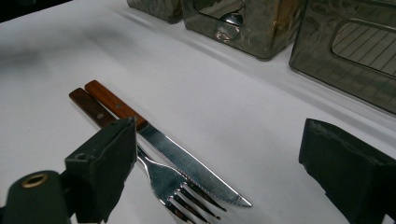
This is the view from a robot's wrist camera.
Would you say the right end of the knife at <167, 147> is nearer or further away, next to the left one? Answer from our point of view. nearer
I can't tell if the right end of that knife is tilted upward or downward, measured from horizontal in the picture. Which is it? downward
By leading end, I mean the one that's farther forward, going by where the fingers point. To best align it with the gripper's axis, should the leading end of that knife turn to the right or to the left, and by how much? turn it to the right by 52°
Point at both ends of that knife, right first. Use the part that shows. <247, 212> and <88, 82>
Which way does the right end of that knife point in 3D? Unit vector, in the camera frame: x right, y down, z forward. [0.75, 0.49, -0.45]
